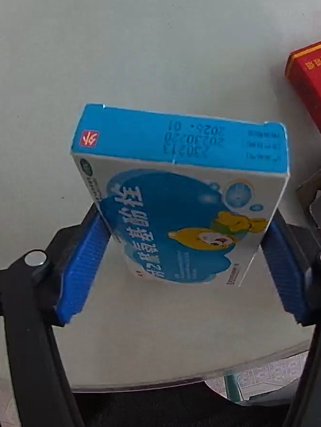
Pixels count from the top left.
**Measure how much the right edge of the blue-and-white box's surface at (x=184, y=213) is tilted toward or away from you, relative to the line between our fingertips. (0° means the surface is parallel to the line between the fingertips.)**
Toward by 8°.

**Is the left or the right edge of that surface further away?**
Left.

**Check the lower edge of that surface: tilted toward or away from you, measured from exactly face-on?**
Away.

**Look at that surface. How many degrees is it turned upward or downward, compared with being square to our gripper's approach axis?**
Down by 27°.

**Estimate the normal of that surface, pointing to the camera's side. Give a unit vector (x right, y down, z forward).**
[-0.18, 0.85, -0.50]

